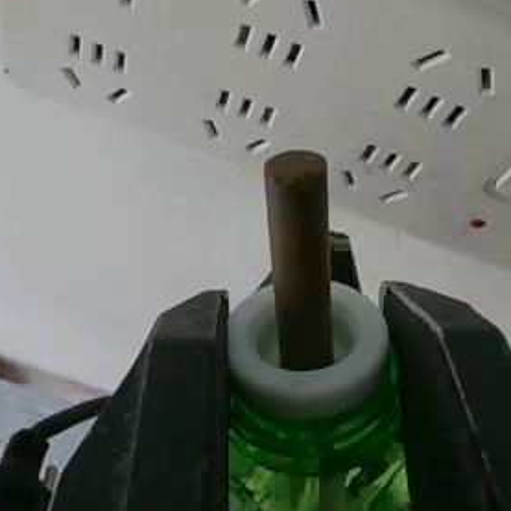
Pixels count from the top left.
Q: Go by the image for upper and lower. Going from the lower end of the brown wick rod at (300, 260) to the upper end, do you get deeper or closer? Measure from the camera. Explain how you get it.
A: Ends: upper (293, 151); lower (307, 370)
Axis, lower to upper (right, down, forward): (-0.08, -0.86, -0.50)
Result: Closer
